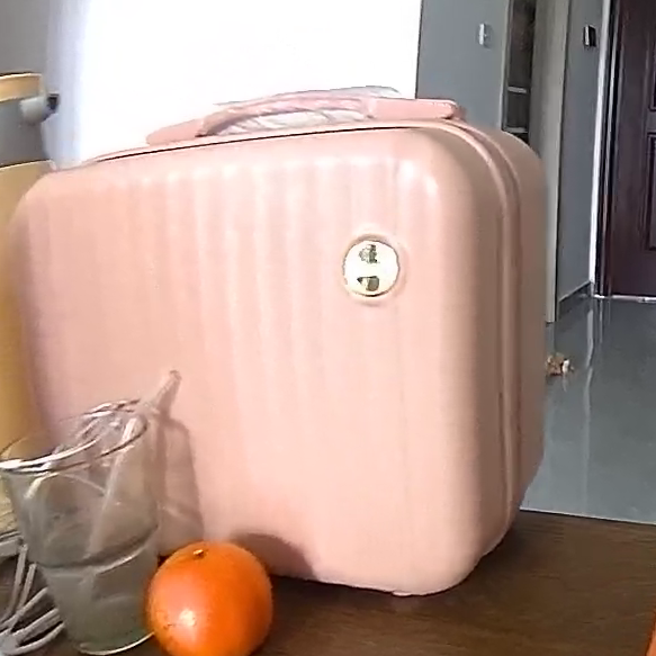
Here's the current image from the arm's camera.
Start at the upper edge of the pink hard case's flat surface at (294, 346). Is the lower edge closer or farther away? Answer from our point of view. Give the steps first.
Normal (right, down, forward): [-0.46, 0.25, -0.85]
Result: Farther away.
